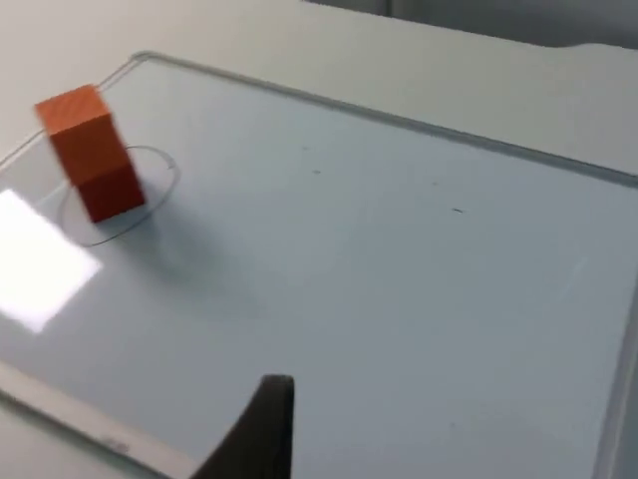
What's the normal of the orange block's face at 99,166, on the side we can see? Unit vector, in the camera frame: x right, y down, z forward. x=0.49, y=0.65, z=-0.58
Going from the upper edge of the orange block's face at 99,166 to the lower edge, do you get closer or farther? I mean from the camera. farther
